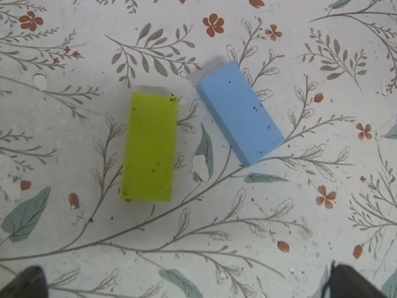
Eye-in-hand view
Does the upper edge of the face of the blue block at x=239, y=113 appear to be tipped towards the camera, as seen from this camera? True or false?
false

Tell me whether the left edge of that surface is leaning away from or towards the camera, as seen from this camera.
towards

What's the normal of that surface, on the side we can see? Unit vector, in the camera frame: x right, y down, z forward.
x=0.09, y=-0.14, z=-0.99

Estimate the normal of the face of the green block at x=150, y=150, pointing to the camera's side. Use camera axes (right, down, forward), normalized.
x=0.12, y=-0.15, z=-0.98

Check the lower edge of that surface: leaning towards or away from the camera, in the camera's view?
towards

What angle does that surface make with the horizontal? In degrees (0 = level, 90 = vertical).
1 degree

